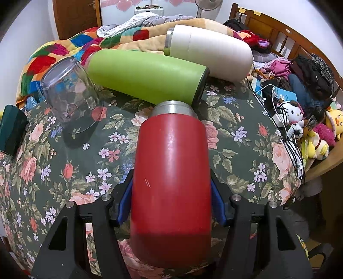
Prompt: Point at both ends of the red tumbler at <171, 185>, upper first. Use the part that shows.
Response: <172, 100> and <170, 268>

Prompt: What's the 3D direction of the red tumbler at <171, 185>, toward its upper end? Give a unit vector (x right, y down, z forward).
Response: [0.01, -0.90, 0.43]

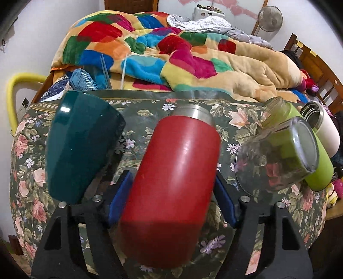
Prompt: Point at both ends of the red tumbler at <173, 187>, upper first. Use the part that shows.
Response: <200, 106> and <142, 264>

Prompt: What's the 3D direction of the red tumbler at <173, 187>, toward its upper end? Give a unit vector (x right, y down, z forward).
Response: [0.34, -0.86, 0.39]

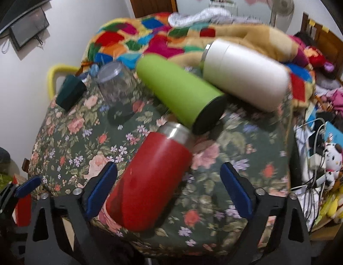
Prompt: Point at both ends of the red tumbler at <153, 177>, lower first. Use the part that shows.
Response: <124, 227> and <181, 124>

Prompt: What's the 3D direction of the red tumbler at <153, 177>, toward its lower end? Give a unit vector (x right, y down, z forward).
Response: [-0.46, 0.83, -0.32]

